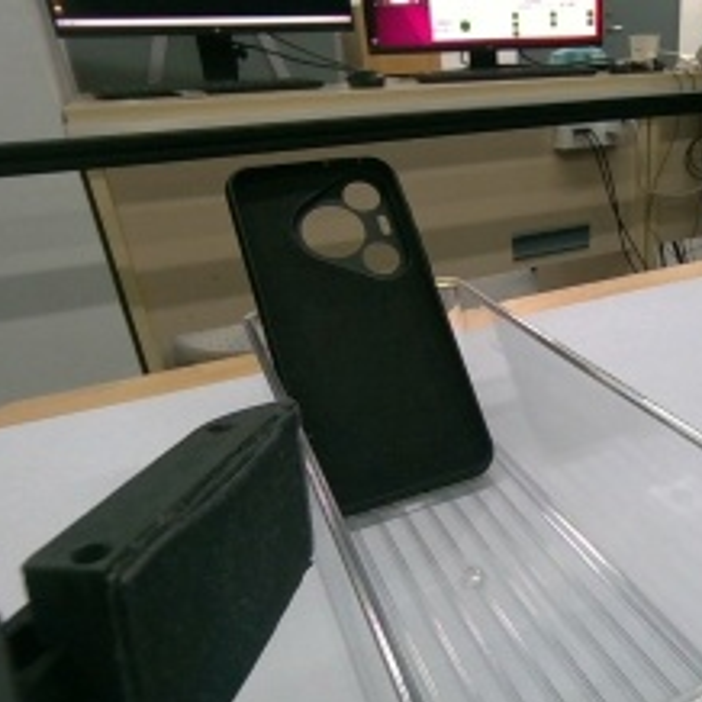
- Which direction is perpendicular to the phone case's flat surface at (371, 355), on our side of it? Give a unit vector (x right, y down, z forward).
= (0.06, -0.40, -0.91)
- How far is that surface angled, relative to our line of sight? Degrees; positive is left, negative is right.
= -5
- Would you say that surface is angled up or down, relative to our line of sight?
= up
